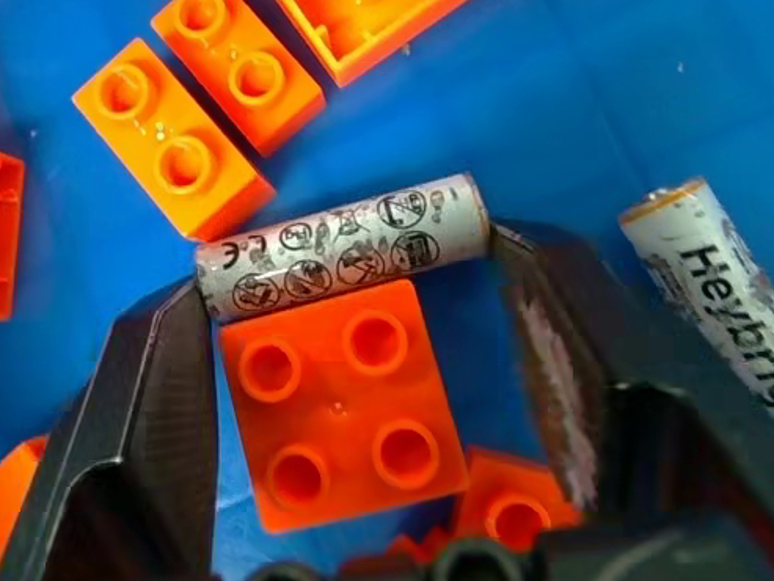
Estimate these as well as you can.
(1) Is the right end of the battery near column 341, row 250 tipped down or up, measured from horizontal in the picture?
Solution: Up.
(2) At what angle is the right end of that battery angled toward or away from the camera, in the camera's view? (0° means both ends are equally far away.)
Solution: 0 degrees.
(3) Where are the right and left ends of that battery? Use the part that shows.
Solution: column 485, row 208 and column 200, row 291
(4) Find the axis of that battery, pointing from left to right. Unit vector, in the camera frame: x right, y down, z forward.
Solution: (0.96, -0.28, 0.06)
